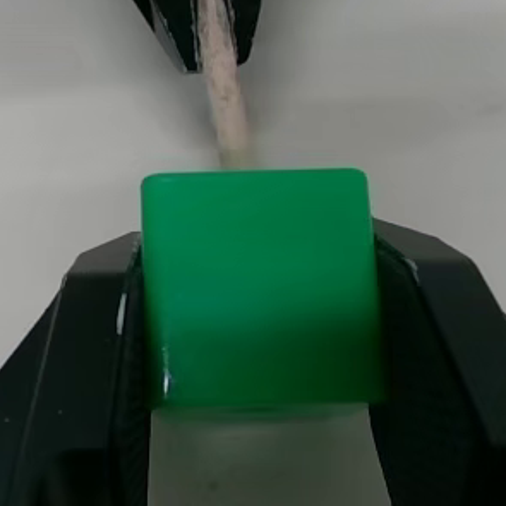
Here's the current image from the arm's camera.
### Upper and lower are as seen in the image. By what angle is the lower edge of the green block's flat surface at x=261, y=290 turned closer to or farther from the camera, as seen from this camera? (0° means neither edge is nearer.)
Closer to the camera by 11 degrees.

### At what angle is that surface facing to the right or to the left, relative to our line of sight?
To the right by 3 degrees.

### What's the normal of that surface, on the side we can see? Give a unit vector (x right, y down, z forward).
x=0.05, y=-0.24, z=-0.97

